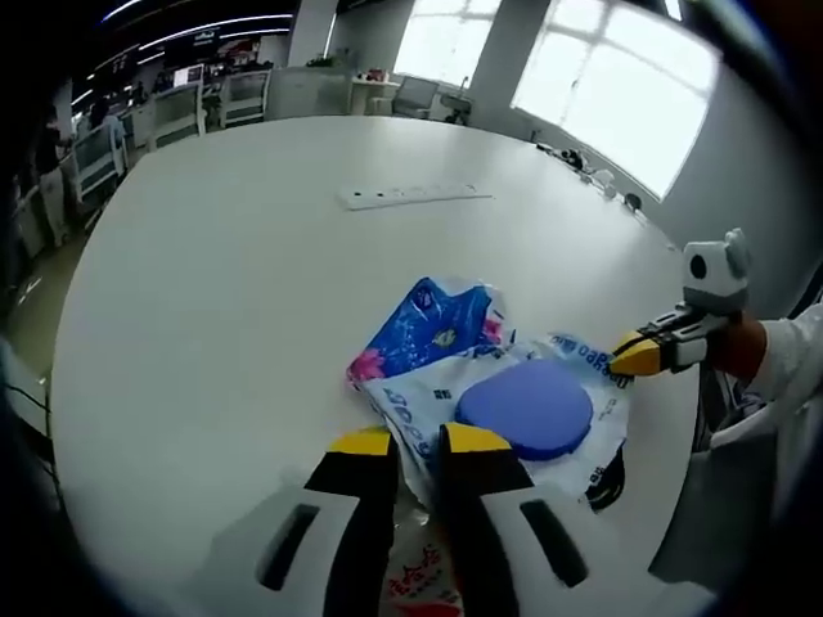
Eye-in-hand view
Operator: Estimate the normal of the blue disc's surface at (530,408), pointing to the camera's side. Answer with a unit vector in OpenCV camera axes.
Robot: x=0.16, y=-0.81, z=-0.56
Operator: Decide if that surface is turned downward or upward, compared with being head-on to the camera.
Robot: Up.
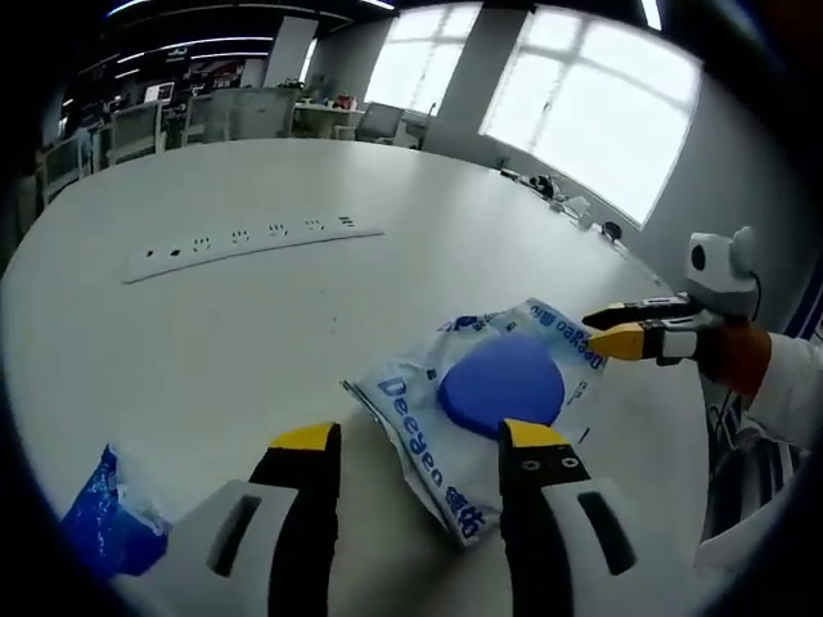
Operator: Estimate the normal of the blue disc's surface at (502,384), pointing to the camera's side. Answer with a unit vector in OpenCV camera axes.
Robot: x=0.25, y=-0.74, z=-0.62
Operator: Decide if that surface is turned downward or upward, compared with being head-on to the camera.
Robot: Up.
